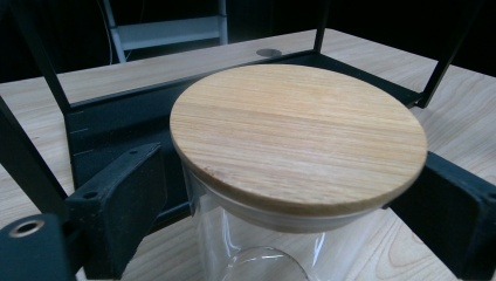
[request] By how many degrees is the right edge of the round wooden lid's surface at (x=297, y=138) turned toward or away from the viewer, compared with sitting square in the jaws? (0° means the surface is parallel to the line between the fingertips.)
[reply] away by 1°
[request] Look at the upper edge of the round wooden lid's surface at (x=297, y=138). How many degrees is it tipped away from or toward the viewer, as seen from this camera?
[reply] away by 53°
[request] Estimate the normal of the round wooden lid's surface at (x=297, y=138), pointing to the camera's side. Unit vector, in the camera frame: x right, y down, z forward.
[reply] (0.02, -0.79, -0.62)
